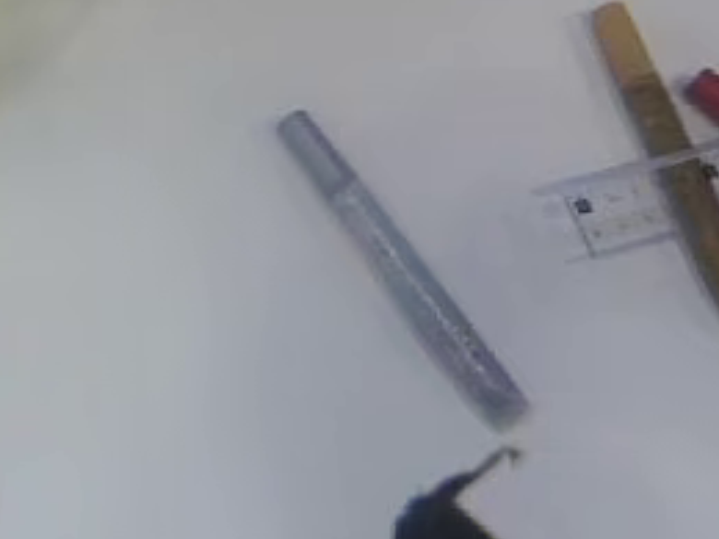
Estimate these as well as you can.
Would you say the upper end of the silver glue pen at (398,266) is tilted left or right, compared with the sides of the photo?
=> Left.
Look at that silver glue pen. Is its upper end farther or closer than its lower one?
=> Farther.
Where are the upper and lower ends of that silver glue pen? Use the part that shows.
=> (289,114) and (512,424)
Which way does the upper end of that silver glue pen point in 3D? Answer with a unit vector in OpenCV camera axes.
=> x=-0.56, y=-0.81, z=0.16
